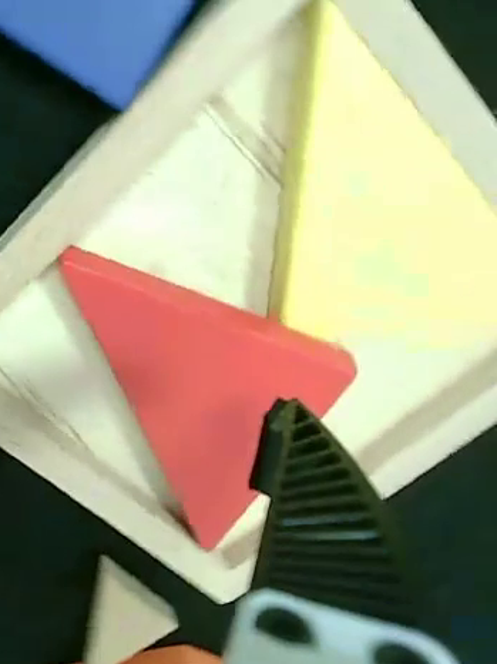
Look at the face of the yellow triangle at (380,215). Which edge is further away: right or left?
The right edge.
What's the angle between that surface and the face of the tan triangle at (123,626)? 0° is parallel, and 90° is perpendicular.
10 deg.
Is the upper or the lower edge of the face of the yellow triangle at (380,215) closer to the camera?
The upper edge.
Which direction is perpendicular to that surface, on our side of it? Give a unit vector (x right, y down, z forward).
x=0.36, y=0.49, z=-0.80
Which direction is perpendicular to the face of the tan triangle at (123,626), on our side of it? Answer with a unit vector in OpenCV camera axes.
x=0.45, y=0.35, z=-0.82
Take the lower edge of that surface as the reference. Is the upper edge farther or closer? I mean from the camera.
Closer.
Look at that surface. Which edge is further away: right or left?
The right edge.
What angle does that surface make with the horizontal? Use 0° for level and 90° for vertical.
8 deg.
